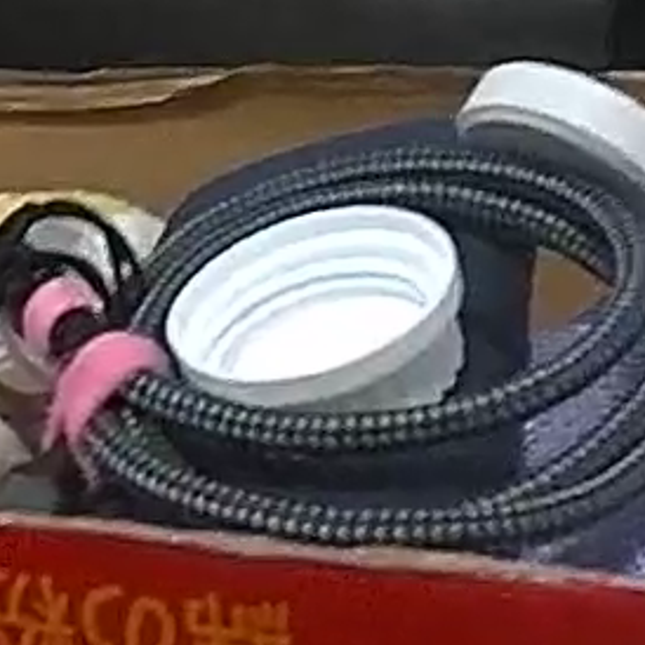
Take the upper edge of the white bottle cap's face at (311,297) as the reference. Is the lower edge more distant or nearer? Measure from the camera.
Nearer.
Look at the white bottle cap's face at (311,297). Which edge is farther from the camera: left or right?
The left edge.
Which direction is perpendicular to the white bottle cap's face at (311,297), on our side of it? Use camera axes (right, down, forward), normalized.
x=-0.30, y=-0.79, z=-0.54
